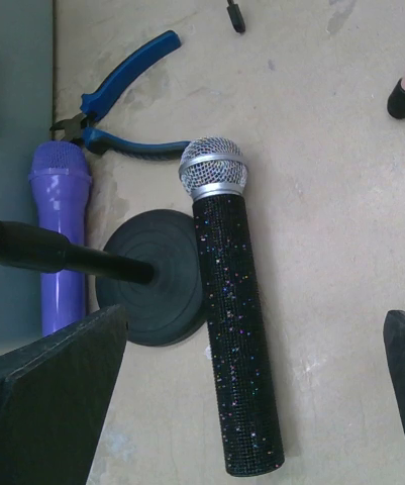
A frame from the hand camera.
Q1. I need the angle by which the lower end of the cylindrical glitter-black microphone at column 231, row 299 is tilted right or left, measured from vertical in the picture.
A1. 8° right

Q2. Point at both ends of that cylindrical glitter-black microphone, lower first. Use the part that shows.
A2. column 255, row 475 and column 210, row 137

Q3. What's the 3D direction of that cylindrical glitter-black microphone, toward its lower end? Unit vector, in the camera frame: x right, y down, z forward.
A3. x=0.12, y=0.97, z=-0.22

